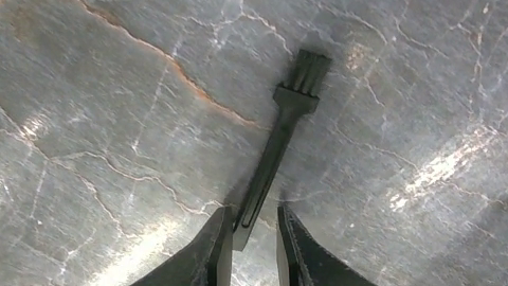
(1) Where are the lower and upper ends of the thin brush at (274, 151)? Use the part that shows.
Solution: (233, 247) and (315, 52)
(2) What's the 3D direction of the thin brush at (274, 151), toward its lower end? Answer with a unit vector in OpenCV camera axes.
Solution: (-0.32, 0.83, 0.46)
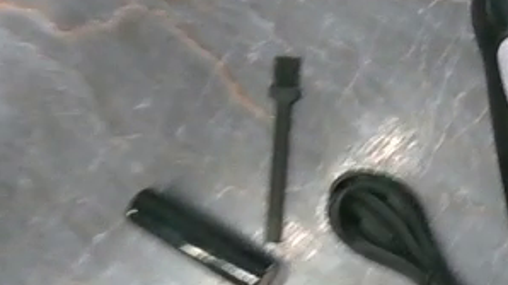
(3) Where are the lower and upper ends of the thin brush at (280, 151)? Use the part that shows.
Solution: (273, 243) and (287, 56)
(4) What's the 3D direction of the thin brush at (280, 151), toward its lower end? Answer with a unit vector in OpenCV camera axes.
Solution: (-0.10, 0.99, -0.10)
